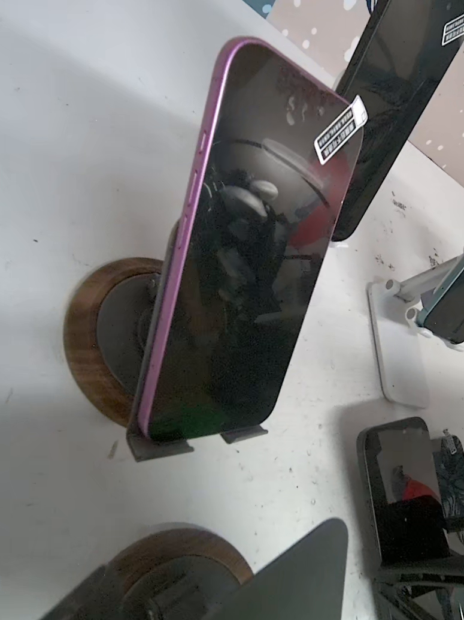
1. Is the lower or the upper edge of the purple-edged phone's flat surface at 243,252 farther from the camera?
The lower edge
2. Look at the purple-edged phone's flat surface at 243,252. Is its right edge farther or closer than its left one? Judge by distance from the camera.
Farther
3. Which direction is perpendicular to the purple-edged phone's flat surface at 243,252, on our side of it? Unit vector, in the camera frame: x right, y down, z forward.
x=0.52, y=0.38, z=-0.77
